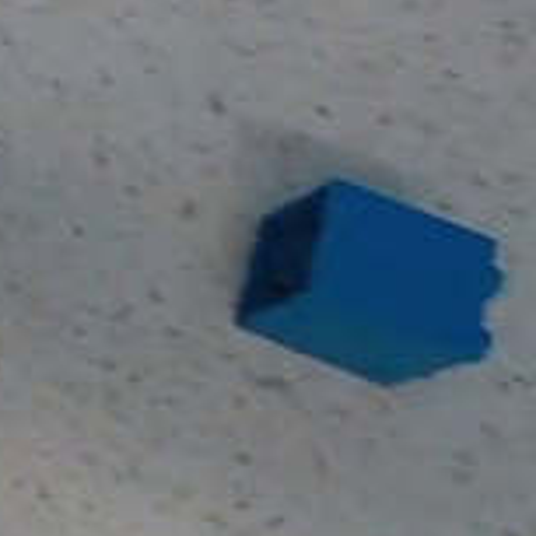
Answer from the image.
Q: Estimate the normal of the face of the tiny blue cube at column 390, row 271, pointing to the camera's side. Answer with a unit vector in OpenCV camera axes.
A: (0.47, -0.26, -0.85)
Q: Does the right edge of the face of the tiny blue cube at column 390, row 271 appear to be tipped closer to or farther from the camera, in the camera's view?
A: farther
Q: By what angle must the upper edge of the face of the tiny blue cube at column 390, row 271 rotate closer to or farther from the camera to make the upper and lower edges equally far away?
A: turn it closer to the camera by 18°
